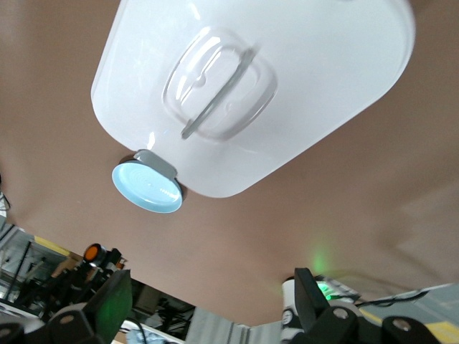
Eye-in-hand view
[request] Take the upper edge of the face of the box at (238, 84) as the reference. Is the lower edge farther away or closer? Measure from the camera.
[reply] Farther away.
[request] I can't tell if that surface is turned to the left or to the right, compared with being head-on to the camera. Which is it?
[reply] Left.
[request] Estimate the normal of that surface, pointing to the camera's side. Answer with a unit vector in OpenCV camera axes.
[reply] [-0.24, 0.70, -0.67]
